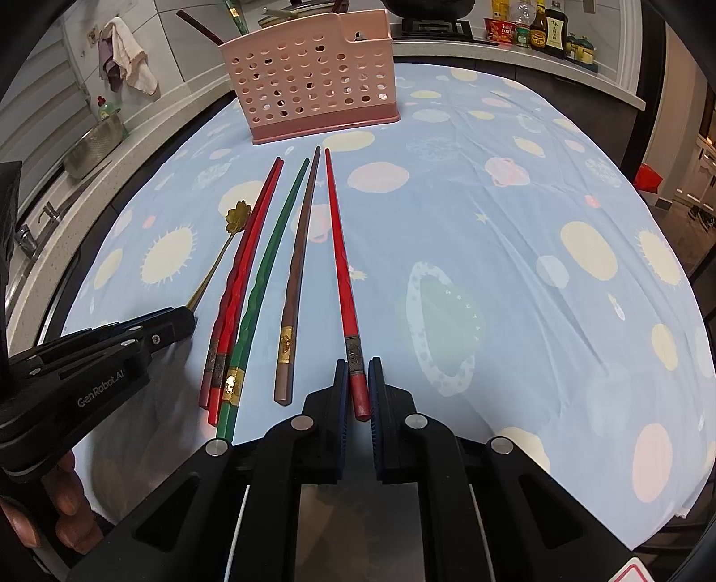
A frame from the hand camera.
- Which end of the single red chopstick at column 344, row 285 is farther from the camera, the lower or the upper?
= upper
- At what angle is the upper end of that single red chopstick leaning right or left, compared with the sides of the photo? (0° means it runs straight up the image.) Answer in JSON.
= {"direction": "left", "degrees": 8}
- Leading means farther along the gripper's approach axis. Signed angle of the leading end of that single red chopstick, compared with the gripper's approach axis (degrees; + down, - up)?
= -42
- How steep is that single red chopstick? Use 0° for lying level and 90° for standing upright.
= 1°
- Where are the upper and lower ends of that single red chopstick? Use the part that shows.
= column 327, row 148 and column 365, row 422
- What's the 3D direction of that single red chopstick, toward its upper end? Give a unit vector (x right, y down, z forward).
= [-0.14, -0.81, 0.57]
